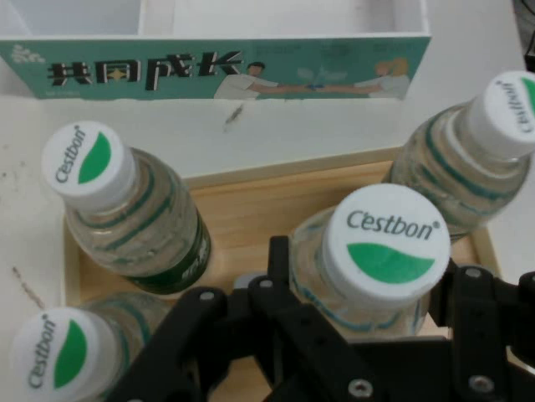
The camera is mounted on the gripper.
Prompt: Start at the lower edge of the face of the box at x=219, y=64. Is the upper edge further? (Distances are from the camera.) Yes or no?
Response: no

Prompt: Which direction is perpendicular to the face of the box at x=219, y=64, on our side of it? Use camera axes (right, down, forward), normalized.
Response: [0.00, 0.95, -0.32]

